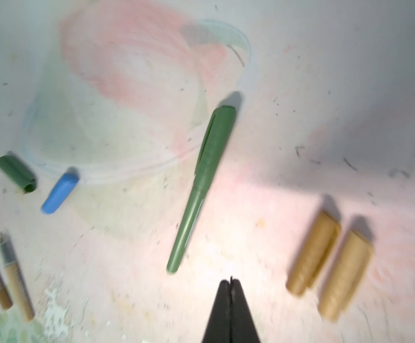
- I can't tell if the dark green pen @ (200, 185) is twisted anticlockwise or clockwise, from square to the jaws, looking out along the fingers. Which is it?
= clockwise
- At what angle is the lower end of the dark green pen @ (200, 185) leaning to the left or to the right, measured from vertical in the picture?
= 18° left
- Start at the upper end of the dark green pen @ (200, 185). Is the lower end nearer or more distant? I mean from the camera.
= more distant
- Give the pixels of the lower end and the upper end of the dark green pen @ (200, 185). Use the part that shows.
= (171, 273) and (226, 104)
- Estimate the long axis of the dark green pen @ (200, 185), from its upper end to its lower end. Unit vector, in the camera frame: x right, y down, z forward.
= (-0.32, 0.90, 0.29)
